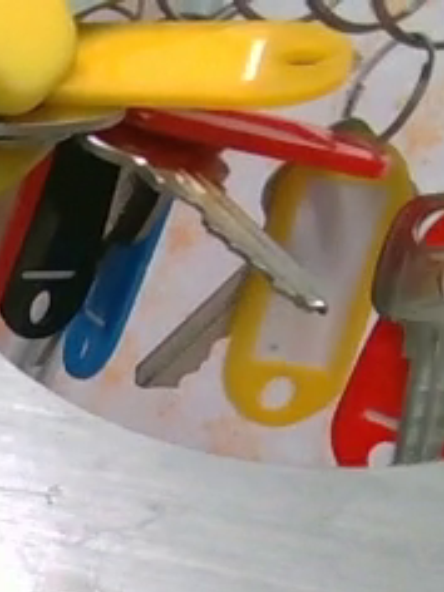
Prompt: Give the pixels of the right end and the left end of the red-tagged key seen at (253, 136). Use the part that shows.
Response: (390, 160) and (125, 113)

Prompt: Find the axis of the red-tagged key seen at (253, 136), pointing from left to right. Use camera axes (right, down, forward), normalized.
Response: x=0.81, y=0.14, z=0.57

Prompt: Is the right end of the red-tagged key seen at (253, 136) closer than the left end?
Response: no

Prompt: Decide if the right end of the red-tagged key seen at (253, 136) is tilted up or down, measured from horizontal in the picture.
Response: down

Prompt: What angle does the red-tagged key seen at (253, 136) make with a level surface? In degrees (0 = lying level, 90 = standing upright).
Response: 10°

